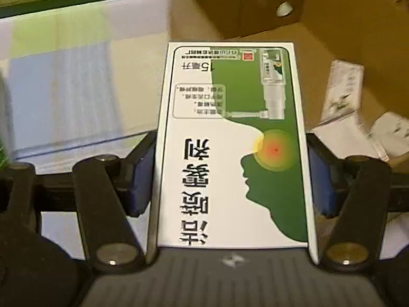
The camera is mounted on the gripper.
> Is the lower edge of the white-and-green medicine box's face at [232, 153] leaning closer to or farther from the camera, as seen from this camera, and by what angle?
30° closer
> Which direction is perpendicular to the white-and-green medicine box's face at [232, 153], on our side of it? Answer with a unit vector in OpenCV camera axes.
[-0.03, -0.50, -0.87]
